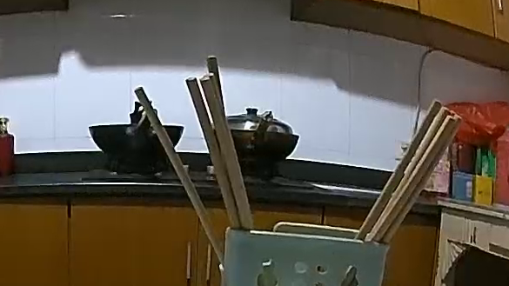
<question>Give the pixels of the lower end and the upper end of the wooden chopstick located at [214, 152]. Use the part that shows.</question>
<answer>[236, 229] and [191, 77]</answer>
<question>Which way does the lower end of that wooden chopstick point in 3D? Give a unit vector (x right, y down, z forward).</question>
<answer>x=0.21, y=0.92, z=0.32</answer>
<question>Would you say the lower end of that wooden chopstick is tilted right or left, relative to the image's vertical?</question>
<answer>right</answer>
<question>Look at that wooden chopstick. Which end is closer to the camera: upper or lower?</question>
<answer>upper</answer>
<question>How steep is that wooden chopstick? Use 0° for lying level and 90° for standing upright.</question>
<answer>63°</answer>
